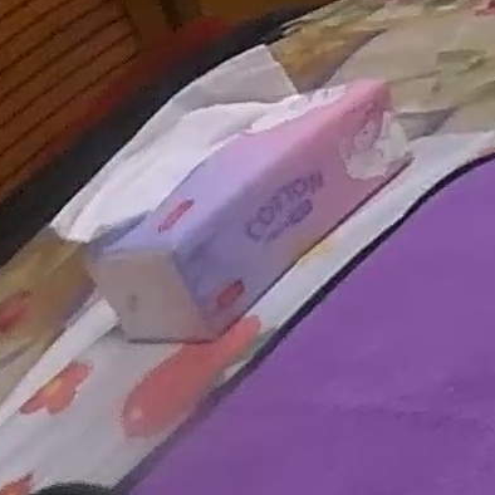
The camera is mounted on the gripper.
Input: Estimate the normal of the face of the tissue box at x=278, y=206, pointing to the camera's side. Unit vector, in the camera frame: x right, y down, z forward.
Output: x=0.61, y=0.01, z=-0.79
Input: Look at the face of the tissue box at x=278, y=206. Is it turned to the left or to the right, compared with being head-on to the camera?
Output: right
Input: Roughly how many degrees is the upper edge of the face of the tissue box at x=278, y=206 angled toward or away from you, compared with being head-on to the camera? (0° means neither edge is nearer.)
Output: 1 deg away
